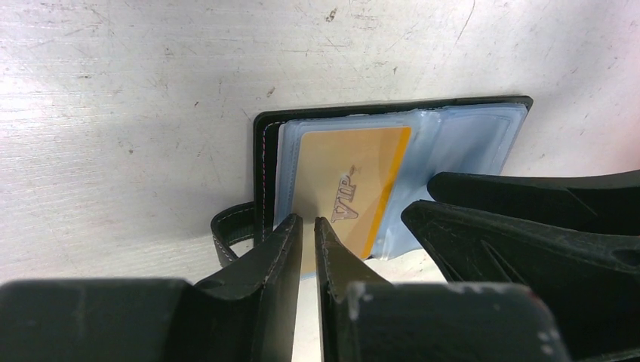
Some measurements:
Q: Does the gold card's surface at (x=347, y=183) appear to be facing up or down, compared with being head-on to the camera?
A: Down.
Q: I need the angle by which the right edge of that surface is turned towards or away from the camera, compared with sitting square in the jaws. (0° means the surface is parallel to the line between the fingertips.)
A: Away by 25 deg.
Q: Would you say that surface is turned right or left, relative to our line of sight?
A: Right.
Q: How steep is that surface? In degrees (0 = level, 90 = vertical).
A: 1 deg.
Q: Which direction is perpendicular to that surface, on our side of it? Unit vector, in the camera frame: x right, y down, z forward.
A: x=0.41, y=0.54, z=-0.73
